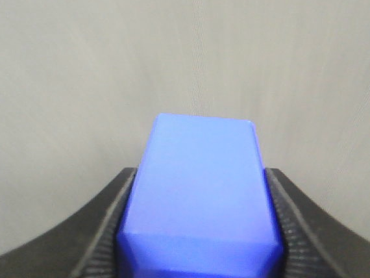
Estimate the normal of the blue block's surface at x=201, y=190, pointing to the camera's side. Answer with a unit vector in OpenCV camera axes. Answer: x=0.02, y=-0.89, z=-0.46
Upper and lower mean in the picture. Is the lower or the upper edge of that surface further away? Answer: Upper
